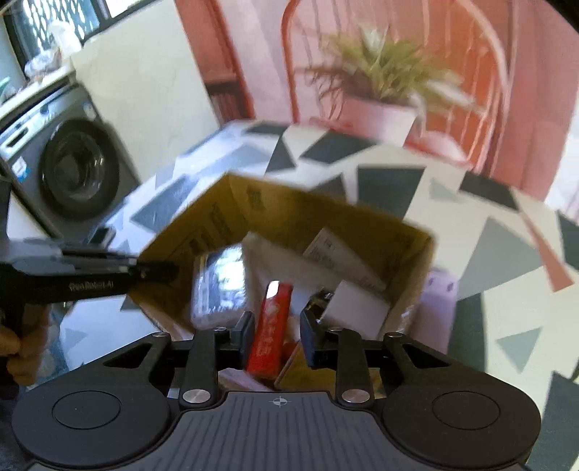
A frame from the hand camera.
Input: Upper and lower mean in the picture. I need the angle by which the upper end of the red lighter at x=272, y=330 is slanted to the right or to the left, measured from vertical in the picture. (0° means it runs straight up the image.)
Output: 11 degrees to the right
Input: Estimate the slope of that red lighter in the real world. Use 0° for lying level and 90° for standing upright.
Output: 1 degree
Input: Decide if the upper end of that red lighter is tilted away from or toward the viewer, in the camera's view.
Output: Away from the viewer
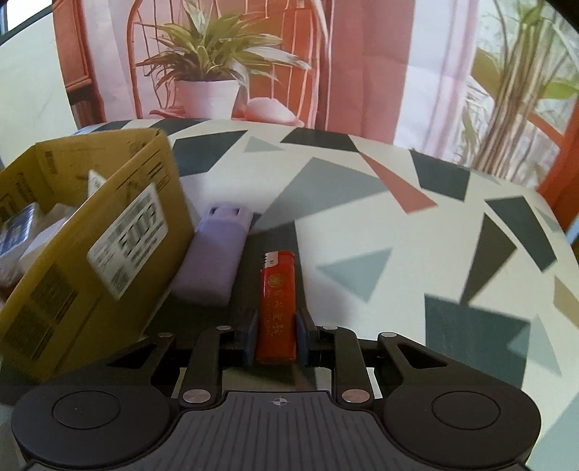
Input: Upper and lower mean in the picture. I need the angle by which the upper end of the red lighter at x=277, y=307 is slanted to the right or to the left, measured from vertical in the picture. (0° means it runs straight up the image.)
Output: 1 degree to the right
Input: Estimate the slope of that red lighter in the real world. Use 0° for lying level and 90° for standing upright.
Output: 5 degrees
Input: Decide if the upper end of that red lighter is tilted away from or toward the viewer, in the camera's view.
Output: Away from the viewer
